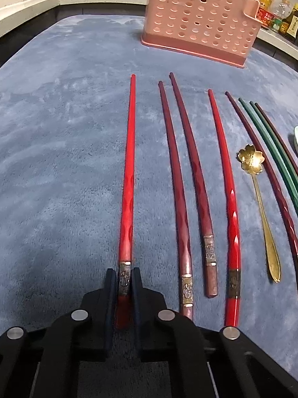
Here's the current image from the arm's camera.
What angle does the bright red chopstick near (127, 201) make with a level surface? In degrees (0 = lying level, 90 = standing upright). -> 0°.
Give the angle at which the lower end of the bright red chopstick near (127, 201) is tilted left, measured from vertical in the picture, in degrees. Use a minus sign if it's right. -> 3
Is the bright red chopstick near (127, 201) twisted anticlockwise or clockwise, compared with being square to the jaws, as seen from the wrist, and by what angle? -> Clockwise by 4°.
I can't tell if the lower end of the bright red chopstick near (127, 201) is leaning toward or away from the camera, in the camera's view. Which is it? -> Toward the camera.
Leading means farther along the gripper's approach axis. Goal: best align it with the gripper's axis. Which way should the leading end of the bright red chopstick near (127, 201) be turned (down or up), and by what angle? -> Turn it down by 52°.
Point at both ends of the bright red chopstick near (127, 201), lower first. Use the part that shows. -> (121, 329) and (133, 74)
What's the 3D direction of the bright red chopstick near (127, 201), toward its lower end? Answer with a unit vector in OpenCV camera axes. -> (0.00, 0.88, -0.47)
